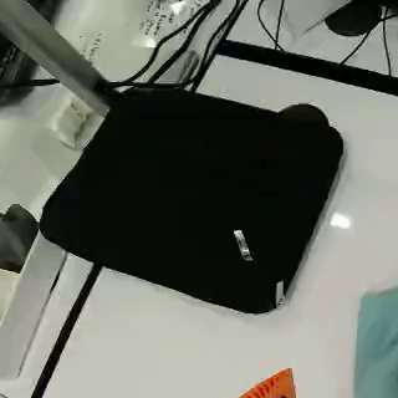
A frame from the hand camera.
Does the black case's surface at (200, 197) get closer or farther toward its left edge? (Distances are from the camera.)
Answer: Farther
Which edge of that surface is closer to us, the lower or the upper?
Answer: Lower
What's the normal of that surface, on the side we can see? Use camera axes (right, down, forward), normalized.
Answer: (-0.52, -0.44, -0.73)
